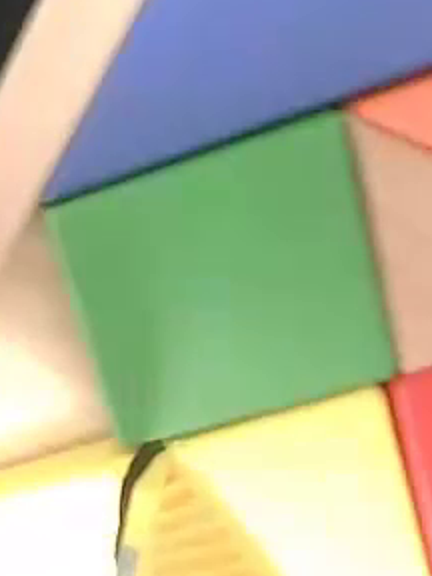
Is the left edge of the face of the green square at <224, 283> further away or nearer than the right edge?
Nearer.
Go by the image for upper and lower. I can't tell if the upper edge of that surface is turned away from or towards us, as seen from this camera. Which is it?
Towards.
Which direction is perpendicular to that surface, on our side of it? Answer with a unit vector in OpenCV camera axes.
x=0.26, y=0.26, z=-0.93
